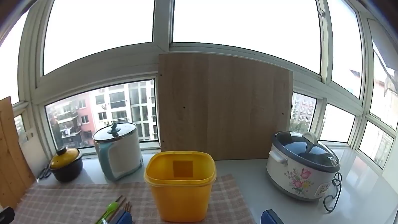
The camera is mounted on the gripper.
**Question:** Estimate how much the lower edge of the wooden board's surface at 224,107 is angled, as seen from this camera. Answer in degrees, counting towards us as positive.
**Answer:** -3

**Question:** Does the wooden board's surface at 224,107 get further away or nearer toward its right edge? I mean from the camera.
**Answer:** Further away

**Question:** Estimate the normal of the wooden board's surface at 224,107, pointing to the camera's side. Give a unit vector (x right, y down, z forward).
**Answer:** [0.13, 0.08, -0.99]

